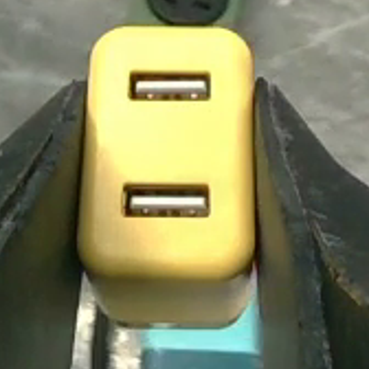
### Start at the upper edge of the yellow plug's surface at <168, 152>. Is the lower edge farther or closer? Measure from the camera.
Closer.

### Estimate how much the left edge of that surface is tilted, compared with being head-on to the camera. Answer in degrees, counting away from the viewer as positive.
3

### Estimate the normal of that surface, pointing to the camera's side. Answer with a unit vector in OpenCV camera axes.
x=-0.03, y=-0.27, z=-0.96

